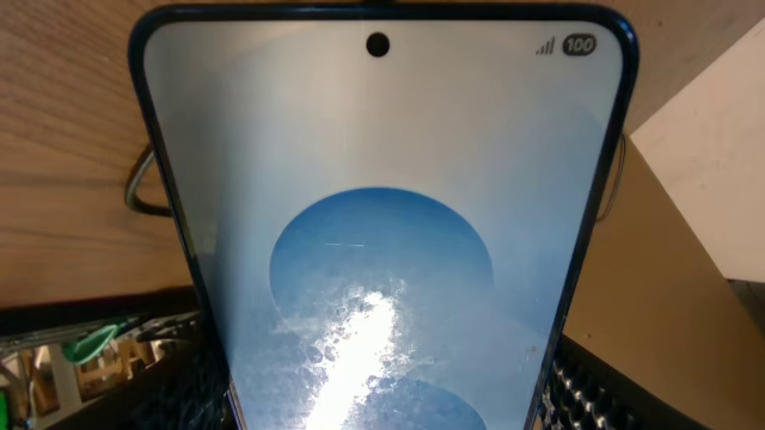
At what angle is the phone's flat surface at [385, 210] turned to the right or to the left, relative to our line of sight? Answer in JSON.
{"direction": "left", "degrees": 3}
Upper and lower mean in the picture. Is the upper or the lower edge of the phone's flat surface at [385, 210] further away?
lower
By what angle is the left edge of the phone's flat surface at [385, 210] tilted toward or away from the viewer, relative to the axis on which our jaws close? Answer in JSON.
{"direction": "away", "degrees": 2}
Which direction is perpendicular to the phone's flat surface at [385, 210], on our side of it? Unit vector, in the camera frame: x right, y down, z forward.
(-0.05, 0.43, -0.90)
